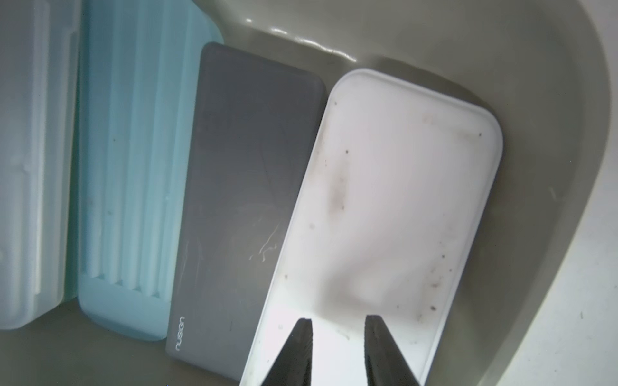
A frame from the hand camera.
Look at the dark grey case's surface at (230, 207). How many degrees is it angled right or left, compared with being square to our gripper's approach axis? Left by 5 deg
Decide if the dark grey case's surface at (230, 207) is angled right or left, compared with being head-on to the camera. Left
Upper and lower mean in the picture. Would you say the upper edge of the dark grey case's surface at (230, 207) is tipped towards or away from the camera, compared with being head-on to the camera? Towards the camera
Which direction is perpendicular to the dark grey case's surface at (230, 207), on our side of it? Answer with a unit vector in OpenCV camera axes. x=-0.14, y=0.14, z=-0.98
